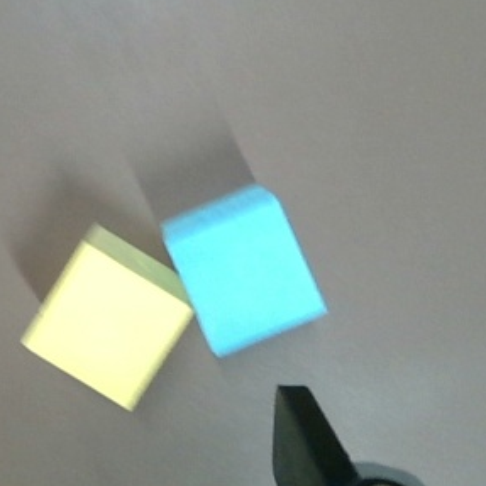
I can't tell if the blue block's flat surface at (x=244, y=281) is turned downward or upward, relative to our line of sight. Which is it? down
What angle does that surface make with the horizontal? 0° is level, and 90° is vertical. 2 degrees
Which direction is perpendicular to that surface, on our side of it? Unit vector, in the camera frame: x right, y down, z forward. [0.13, 0.19, -0.97]
